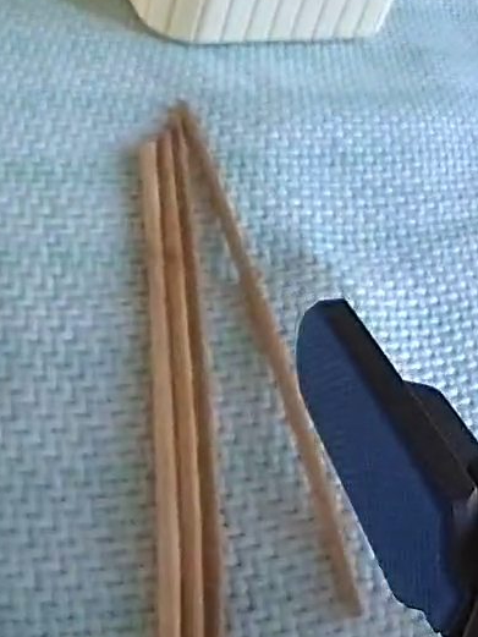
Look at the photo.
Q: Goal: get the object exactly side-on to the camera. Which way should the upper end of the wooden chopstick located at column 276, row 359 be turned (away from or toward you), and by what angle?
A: turn it toward me by 30°
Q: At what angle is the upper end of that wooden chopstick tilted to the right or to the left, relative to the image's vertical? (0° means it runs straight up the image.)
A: to the left by 19°
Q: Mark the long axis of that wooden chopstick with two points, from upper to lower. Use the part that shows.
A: column 182, row 103 and column 357, row 614
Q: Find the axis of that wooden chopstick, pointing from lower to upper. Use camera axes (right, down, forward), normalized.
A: x=-0.28, y=-0.82, z=0.49
